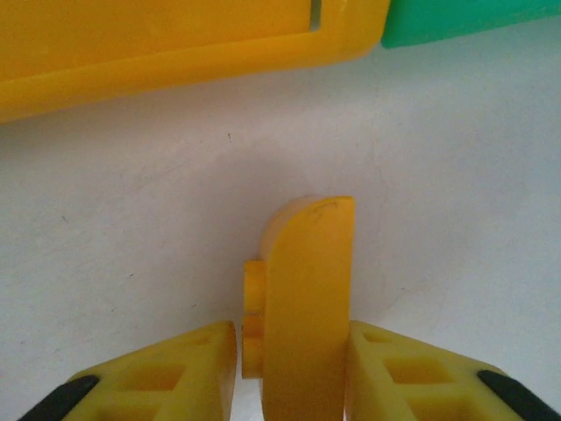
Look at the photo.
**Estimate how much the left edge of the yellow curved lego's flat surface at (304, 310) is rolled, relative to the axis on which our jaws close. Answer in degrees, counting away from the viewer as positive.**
-8

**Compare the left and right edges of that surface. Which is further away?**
right

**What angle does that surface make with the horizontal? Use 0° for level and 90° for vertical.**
1 degree

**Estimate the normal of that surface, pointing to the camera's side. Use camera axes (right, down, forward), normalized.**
[0.12, 0.06, -0.99]

